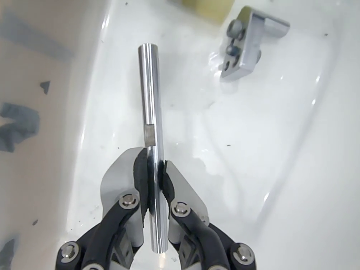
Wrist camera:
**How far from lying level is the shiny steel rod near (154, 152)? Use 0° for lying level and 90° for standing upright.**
2°

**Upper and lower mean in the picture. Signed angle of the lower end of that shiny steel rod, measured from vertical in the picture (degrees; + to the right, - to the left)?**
3

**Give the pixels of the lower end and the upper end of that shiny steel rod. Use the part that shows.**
(160, 253) and (148, 43)

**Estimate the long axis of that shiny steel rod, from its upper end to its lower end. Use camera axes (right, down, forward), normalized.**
[0.05, 1.00, -0.01]

